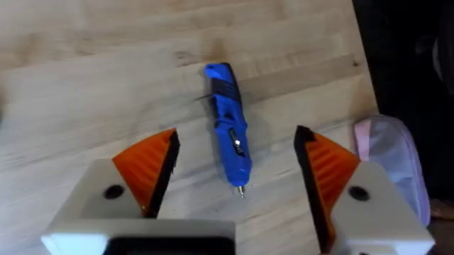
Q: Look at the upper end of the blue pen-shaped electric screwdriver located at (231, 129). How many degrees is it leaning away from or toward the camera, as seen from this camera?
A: Away from the camera by 3°
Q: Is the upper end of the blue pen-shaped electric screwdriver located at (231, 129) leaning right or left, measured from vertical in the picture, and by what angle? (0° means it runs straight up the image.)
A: Left by 9°
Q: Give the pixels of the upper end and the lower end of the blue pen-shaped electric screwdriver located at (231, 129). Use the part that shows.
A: (220, 62) and (241, 197)
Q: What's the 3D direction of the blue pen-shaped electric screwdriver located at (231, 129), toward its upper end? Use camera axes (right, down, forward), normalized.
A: [-0.15, -0.99, 0.05]
